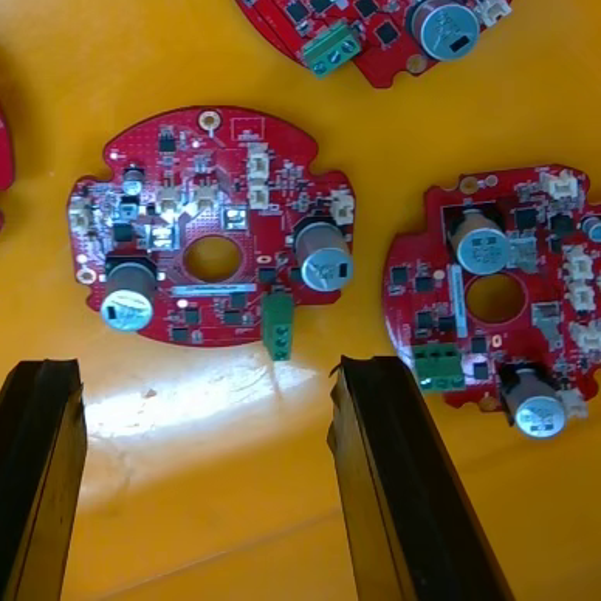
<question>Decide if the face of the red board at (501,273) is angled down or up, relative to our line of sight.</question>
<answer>Down.</answer>
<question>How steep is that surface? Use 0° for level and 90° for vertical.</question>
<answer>9°.</answer>
